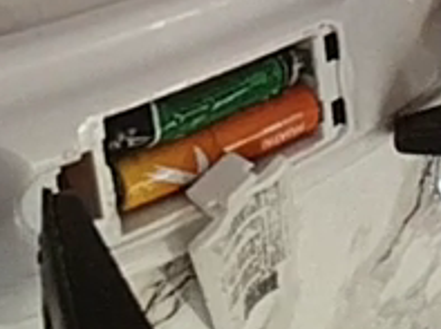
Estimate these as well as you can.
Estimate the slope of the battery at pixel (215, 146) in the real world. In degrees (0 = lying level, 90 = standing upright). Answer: 2°.
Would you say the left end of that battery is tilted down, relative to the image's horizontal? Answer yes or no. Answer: Yes.
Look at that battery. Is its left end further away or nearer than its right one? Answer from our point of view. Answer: Nearer.
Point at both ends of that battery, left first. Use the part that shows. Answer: (111, 186) and (318, 101)
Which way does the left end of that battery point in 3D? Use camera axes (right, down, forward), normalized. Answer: (-0.81, 0.34, -0.47)
